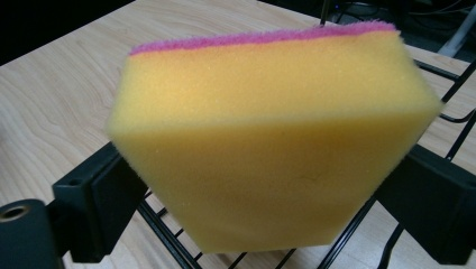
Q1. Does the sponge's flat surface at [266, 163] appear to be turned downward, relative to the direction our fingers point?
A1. Yes

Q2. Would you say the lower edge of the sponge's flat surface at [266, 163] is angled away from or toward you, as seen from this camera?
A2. Away

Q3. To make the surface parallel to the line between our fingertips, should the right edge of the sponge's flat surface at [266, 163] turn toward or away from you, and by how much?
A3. Turn it toward me by 1 degree

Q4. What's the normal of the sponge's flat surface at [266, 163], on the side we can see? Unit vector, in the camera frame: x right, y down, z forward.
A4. x=0.03, y=0.77, z=-0.63

